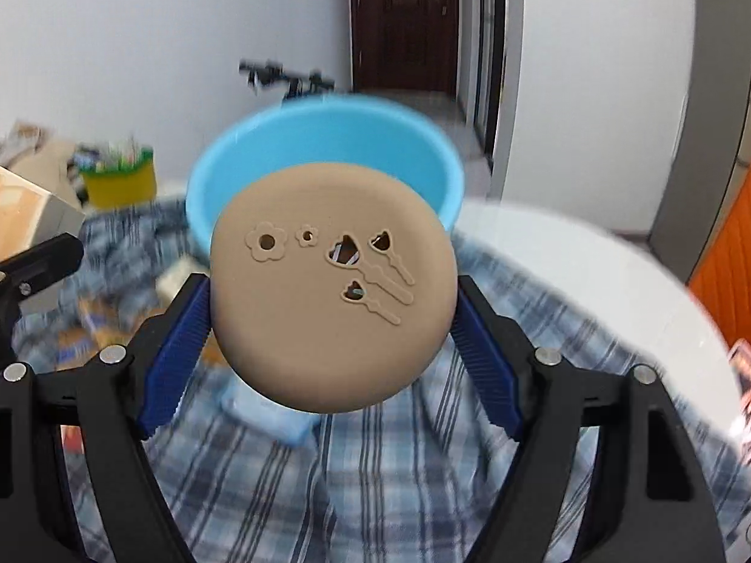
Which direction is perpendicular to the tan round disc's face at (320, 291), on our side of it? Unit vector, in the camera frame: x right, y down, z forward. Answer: x=0.02, y=-0.23, z=-0.97
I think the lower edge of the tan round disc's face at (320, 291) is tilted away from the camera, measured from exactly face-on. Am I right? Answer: No.
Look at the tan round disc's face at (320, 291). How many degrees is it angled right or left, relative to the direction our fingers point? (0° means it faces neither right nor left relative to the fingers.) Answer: 8° left.
